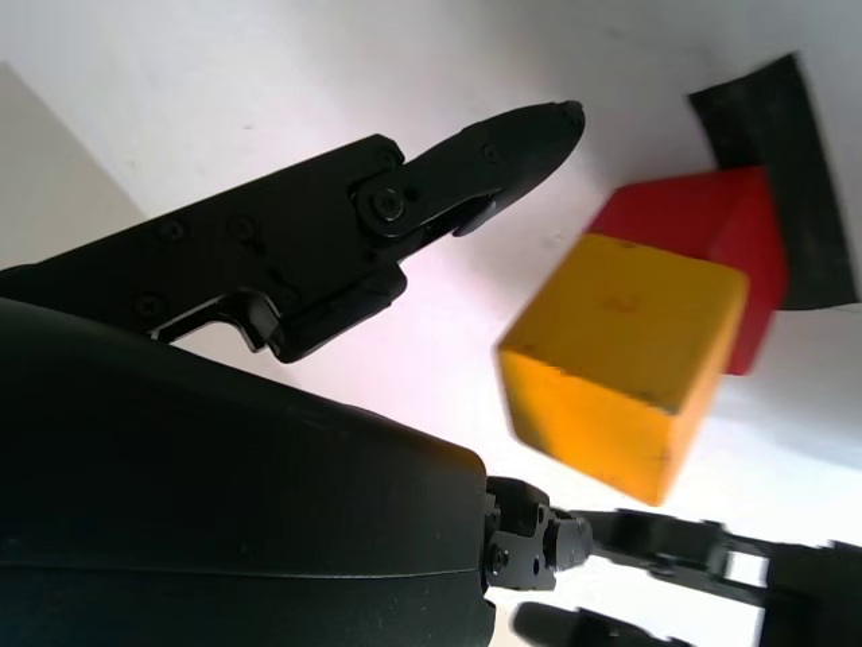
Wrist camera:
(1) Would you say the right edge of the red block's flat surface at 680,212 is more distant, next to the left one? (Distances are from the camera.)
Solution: no
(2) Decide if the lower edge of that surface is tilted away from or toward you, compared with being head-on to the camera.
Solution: toward me
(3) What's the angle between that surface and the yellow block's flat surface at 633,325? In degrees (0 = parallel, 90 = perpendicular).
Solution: 20 degrees
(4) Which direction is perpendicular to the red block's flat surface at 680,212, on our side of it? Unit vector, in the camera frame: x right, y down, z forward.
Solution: x=-0.51, y=-0.75, z=-0.42
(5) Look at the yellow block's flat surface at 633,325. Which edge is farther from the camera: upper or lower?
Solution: the upper edge
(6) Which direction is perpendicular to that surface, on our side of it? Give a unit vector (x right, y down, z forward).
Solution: x=-0.31, y=-0.66, z=-0.69
